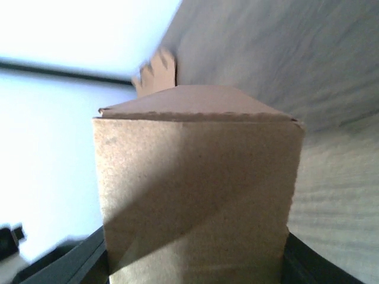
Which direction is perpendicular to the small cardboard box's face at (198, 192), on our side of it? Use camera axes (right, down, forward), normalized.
(-0.06, 0.28, -0.96)
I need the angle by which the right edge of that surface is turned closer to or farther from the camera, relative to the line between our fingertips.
3° closer
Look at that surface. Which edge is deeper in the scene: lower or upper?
lower
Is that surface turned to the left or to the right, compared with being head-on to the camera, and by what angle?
2° left
